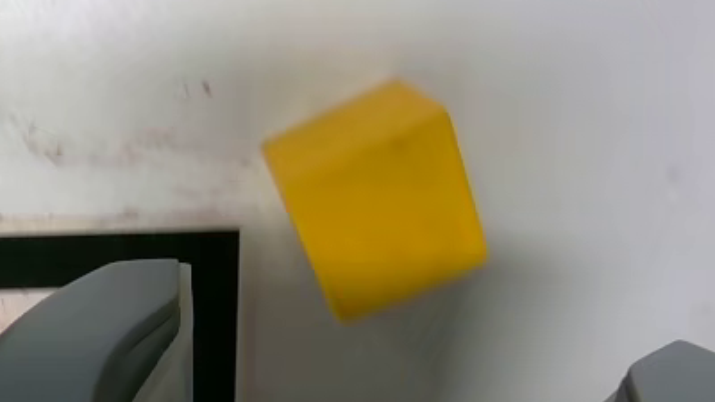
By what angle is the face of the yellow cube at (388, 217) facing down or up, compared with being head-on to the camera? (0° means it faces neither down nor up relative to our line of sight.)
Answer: 19 deg down
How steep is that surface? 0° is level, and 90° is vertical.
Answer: 2 deg
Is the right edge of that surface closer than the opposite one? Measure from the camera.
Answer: no
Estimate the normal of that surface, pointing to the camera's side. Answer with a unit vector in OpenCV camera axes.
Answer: x=0.25, y=0.28, z=-0.93
